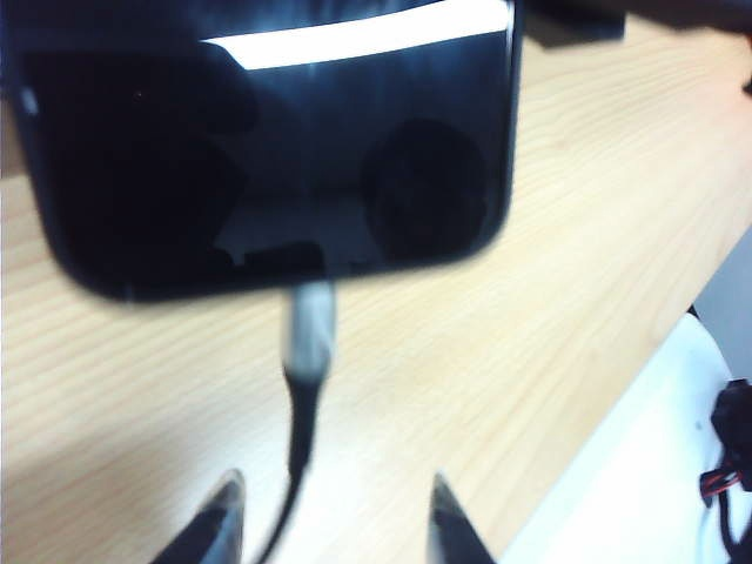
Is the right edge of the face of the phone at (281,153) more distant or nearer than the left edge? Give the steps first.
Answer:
Normal (right, down, forward): [0.35, 0.31, -0.88]
Result: More distant
